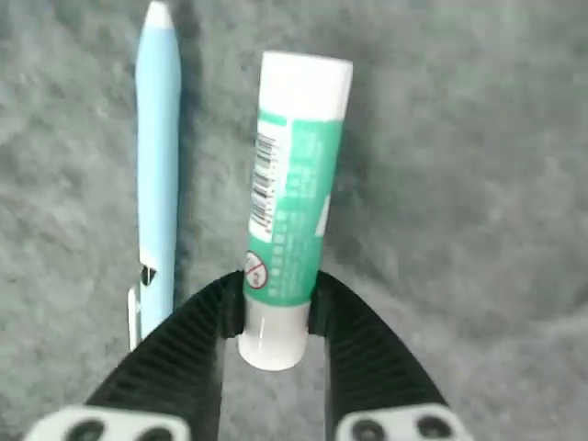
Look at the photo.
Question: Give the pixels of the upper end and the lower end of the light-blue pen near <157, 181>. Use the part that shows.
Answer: <162, 1> and <153, 349>

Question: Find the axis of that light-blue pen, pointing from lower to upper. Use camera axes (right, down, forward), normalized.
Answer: x=0.17, y=-0.87, z=-0.45

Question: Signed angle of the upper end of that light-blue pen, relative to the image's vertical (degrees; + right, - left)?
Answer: 2

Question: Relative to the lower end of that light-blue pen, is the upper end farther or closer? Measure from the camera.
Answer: Closer.

